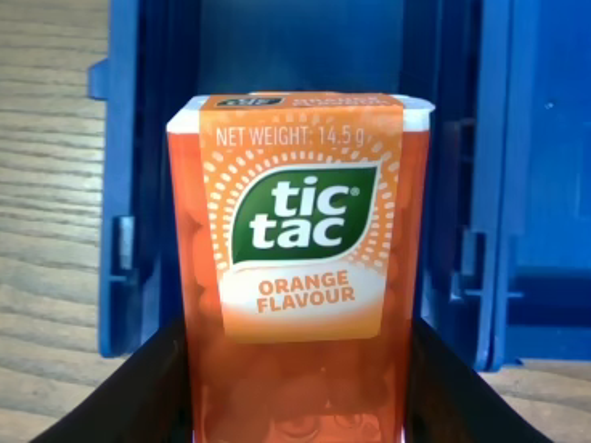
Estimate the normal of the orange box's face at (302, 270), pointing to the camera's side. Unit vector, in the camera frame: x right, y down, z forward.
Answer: (0.04, 0.33, -0.94)
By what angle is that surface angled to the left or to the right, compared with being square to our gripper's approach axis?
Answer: to the right by 6 deg
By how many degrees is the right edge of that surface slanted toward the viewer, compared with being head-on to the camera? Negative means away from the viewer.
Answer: -3
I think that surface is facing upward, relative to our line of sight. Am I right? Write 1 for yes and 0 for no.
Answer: 0
